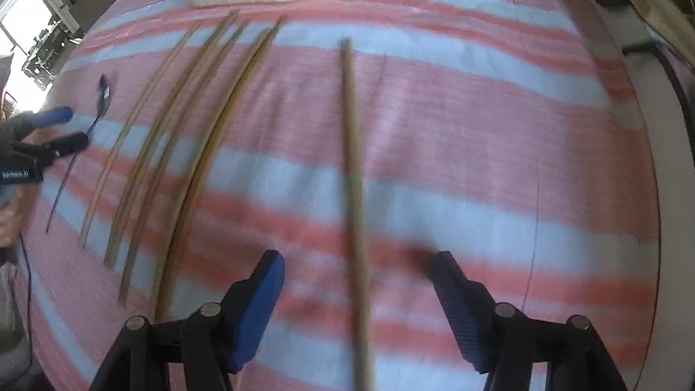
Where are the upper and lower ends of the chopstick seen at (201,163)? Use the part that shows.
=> (279,16) and (157,322)
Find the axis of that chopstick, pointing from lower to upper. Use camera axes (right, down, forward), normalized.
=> [0.23, -0.93, 0.28]
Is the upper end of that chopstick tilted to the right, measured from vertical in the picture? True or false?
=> True
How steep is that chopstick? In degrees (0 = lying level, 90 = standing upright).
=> 0 degrees
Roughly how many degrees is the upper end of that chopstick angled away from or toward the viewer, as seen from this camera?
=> 18 degrees away from the viewer
